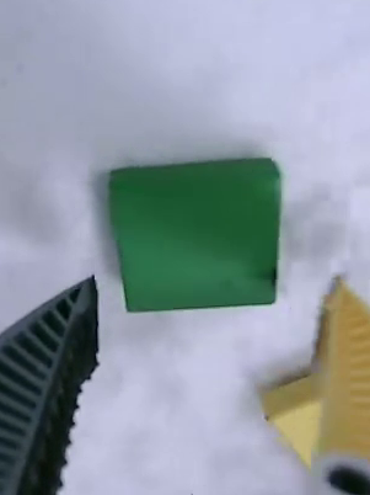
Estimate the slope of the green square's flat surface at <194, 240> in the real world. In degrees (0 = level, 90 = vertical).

1 deg

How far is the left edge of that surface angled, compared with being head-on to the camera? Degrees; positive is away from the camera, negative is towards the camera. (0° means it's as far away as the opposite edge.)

-4

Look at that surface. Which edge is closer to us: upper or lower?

upper

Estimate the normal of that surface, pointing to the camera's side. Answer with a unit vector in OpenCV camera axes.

x=0.04, y=0.55, z=-0.83

